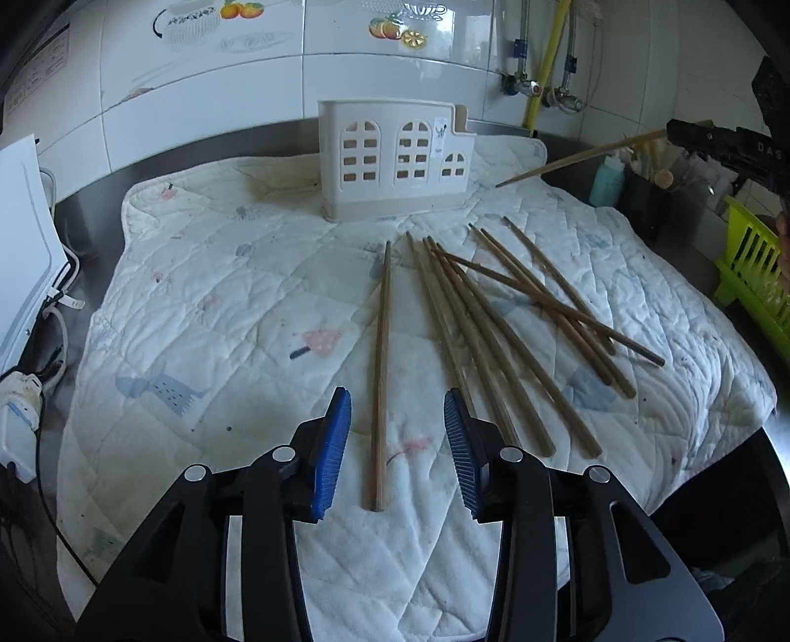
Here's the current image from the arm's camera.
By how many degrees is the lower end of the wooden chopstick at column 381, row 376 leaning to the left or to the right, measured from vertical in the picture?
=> 2° left
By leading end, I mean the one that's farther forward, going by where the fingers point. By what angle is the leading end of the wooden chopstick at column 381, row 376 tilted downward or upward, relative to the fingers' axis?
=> 28° up
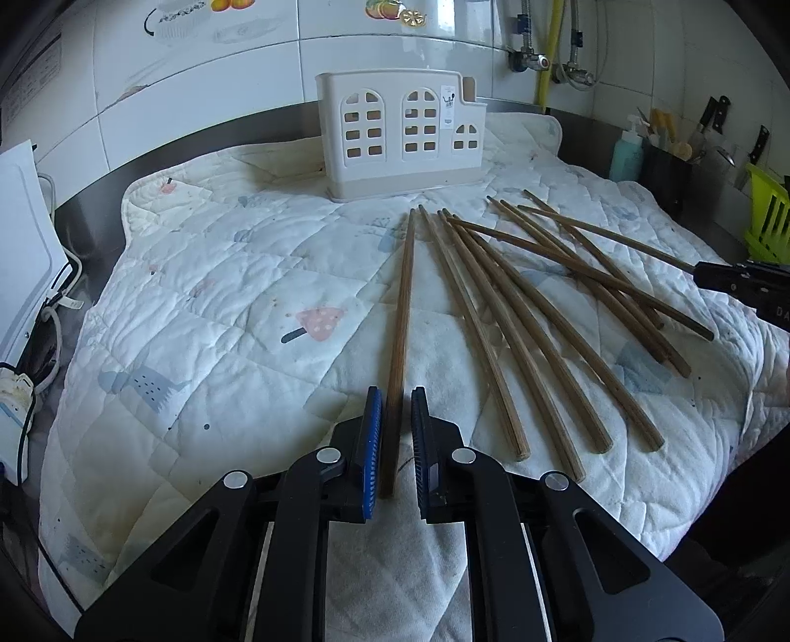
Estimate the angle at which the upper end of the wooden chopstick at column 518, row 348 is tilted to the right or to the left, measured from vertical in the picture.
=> 27° left
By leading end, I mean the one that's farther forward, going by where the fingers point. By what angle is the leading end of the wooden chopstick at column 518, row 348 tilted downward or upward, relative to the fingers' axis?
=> 28° up
